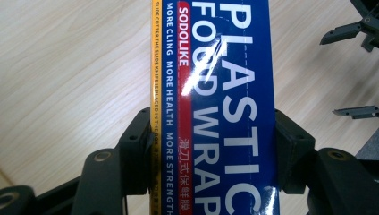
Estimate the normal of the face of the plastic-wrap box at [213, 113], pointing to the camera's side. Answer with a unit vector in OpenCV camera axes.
(0.02, -0.12, -0.99)

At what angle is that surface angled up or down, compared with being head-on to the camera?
5° up

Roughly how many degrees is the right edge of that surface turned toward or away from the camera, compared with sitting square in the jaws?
1° away from the camera

